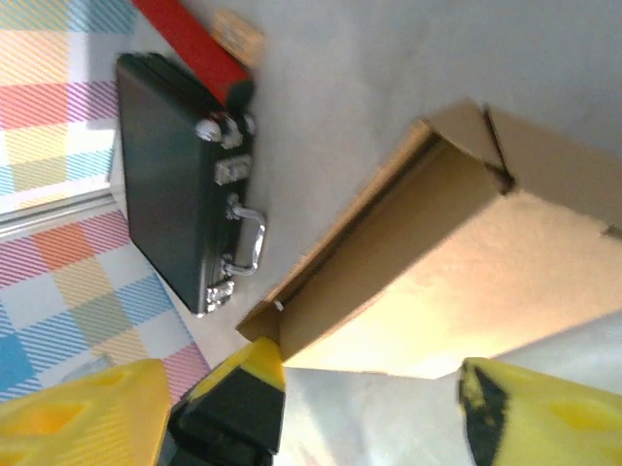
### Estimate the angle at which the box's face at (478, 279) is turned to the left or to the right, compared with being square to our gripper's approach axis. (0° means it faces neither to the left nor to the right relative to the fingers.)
0°

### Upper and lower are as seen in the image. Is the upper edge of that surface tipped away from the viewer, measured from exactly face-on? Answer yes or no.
no

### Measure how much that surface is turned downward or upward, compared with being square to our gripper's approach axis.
down by 28°

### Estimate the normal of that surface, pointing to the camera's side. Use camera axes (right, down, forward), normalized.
(0.01, 0.81, -0.59)

